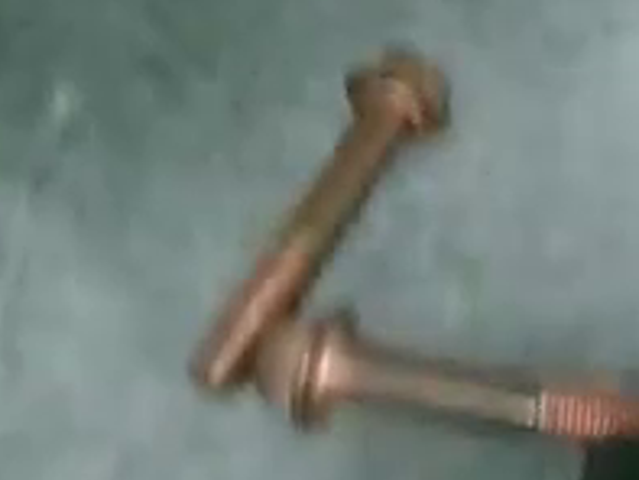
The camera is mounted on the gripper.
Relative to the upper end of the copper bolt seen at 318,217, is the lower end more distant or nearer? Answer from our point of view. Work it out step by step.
Ends: lower 204,386; upper 426,60
Axis, upper to lower (right, down, forward): [-0.45, 0.77, -0.46]
Result: Nearer.
